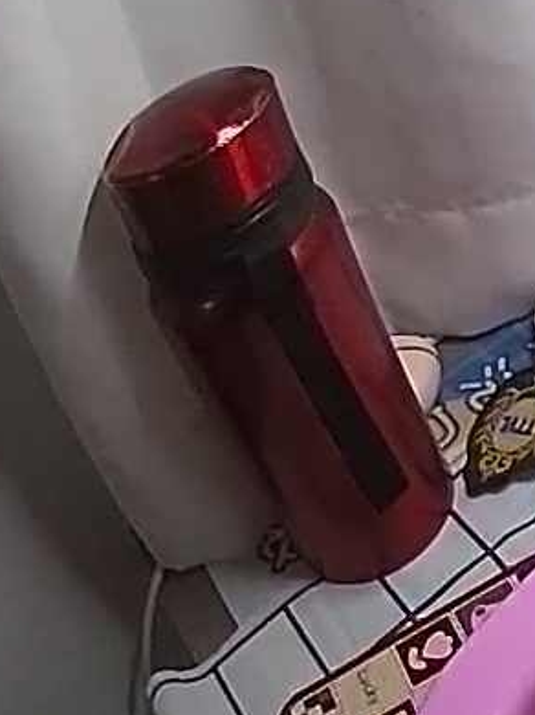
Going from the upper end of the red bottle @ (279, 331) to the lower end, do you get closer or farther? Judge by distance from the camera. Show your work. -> Ends: lower (400, 566); upper (180, 86)
Axis, upper to lower (right, down, forward): x=0.43, y=0.79, z=0.44
Result: Farther
